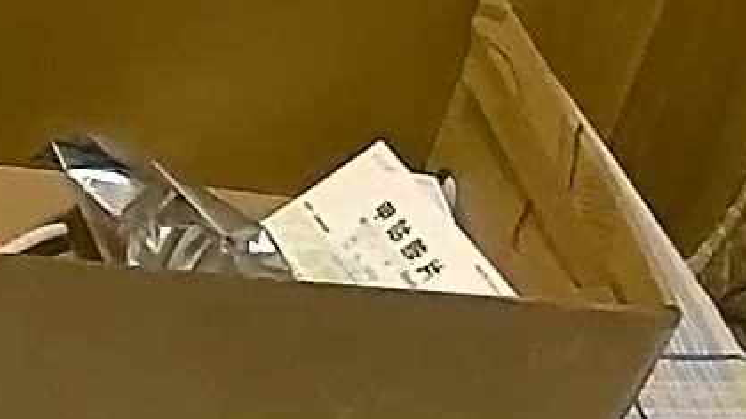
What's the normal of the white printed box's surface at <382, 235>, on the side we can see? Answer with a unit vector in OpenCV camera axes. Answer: (-0.34, -0.67, -0.66)
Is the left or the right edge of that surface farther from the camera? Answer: Left.
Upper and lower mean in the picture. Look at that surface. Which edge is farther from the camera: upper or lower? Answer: Upper.
